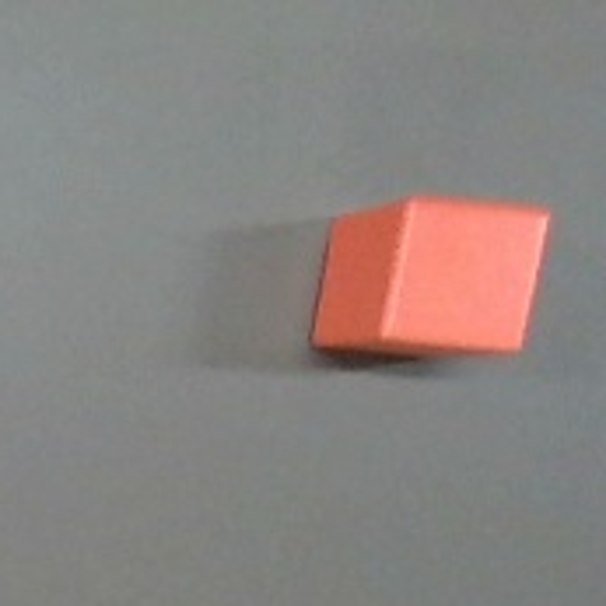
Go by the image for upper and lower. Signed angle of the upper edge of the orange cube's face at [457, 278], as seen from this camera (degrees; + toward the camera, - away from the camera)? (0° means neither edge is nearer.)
-5
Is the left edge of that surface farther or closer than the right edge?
closer
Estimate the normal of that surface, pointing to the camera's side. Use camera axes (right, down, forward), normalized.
(0.46, -0.07, -0.89)
